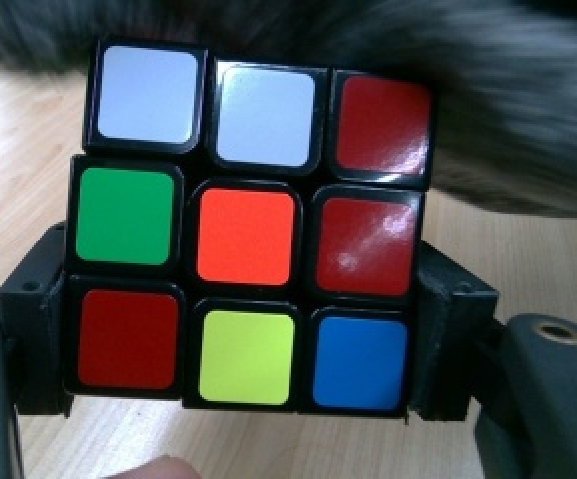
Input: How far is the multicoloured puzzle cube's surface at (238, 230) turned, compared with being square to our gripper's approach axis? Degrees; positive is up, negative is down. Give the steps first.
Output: Normal (right, down, forward): x=0.23, y=0.07, z=-0.97
Fingers: x=-0.23, y=-0.32, z=0.92
Result: 14
